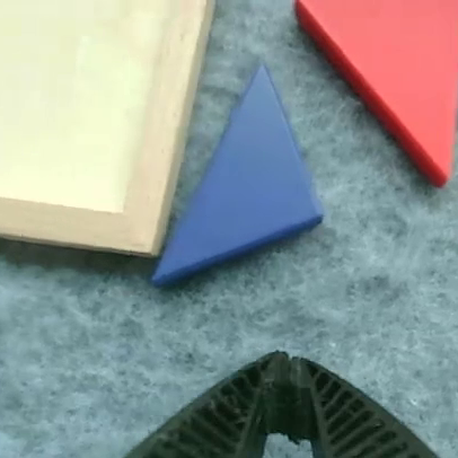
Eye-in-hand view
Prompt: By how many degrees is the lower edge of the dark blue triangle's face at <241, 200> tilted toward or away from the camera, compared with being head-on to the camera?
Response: 17 degrees toward the camera.

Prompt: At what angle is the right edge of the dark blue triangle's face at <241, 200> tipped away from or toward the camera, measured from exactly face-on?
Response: 8 degrees toward the camera.

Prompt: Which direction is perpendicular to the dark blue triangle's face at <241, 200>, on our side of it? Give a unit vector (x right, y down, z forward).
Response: (-0.17, -0.24, -0.96)

